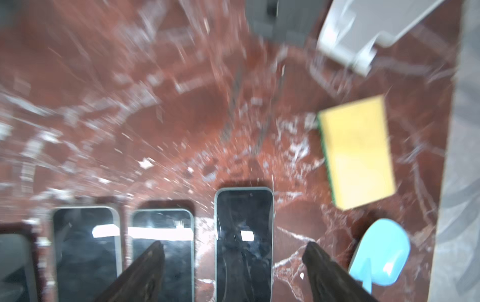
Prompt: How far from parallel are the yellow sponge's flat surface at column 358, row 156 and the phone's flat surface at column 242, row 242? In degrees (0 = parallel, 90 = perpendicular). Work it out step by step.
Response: Normal (right, down, forward): x=0.10, y=0.06, z=-0.99
Other normal: x=0.13, y=0.05, z=-0.99
Result: 2 degrees

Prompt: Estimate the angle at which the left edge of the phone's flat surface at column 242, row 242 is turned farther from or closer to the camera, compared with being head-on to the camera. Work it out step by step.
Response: Normal (right, down, forward): x=0.13, y=0.05, z=-0.99
Result: Closer to the camera by 9 degrees

